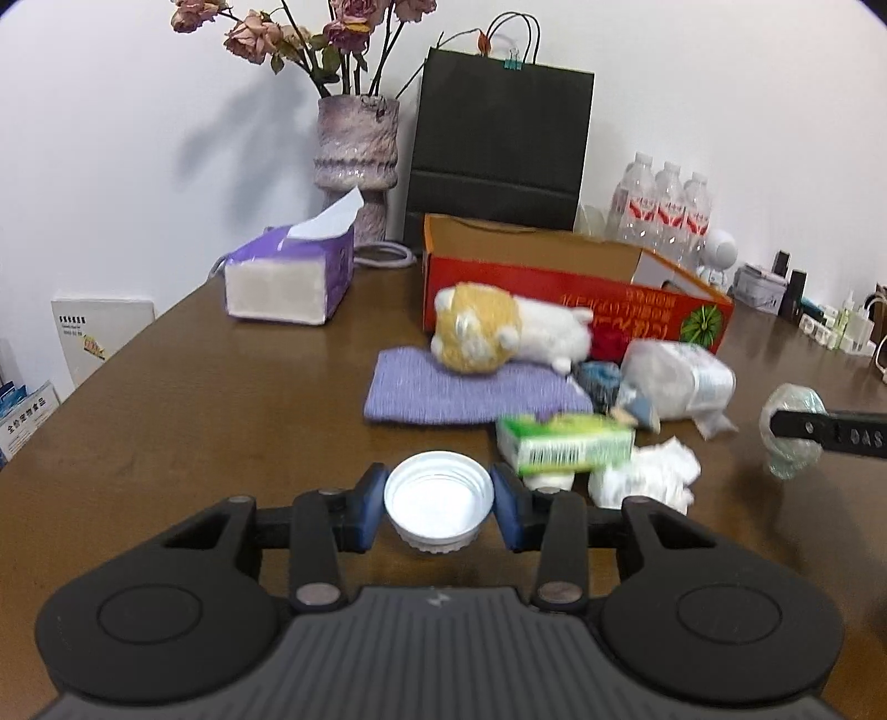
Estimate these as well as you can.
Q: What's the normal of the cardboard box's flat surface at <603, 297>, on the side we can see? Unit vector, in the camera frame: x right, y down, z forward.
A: x=0.03, y=0.50, z=-0.86
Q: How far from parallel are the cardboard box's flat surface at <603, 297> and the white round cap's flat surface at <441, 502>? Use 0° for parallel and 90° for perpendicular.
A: 79 degrees
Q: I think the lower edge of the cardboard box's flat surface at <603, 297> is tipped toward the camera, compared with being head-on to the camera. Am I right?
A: no
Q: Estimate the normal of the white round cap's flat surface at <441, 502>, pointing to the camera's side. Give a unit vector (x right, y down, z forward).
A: x=0.01, y=-0.75, z=-0.66
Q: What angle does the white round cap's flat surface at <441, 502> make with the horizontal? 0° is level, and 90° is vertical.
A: 14 degrees
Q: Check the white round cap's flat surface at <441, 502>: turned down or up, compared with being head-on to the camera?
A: up
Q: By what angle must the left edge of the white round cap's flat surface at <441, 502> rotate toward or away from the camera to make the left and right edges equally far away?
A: 0 degrees
